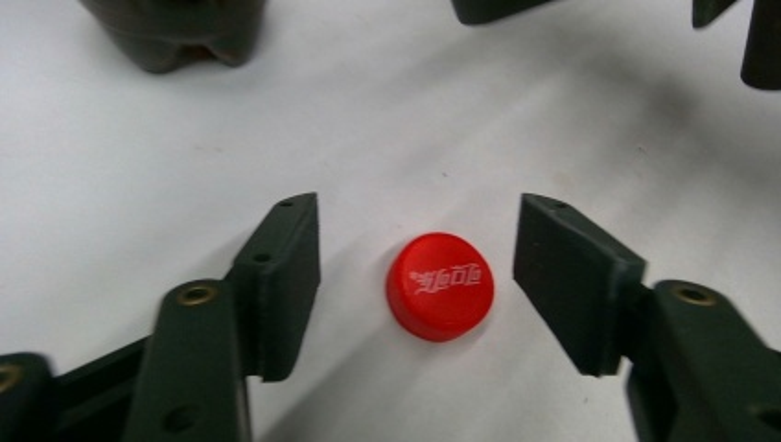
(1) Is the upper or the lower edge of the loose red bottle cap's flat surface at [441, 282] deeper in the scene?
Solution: Upper
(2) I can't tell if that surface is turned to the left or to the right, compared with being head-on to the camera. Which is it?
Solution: Right
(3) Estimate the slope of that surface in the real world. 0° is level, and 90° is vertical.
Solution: 1°
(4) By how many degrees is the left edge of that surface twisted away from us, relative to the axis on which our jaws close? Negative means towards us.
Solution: -14
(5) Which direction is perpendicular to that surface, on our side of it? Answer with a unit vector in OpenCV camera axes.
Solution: (0.24, -0.42, -0.88)
